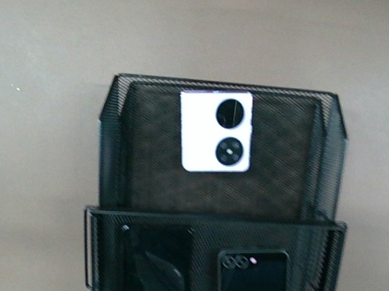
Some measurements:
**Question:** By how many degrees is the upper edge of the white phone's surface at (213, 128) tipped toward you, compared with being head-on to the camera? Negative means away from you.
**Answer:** 0

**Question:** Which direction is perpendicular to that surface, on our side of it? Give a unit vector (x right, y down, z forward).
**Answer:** (-0.02, 0.05, -1.00)

